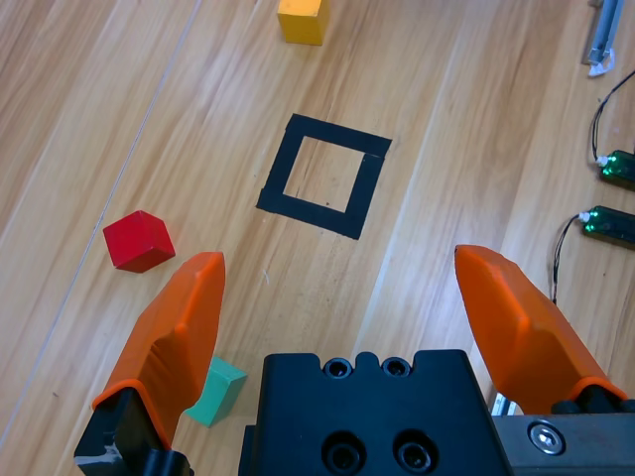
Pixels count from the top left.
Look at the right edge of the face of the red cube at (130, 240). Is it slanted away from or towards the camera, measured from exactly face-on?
Towards the camera
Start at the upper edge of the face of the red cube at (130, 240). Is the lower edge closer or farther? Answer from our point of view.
Closer
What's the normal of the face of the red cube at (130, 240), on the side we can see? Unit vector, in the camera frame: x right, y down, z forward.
[-0.15, -0.19, -0.97]
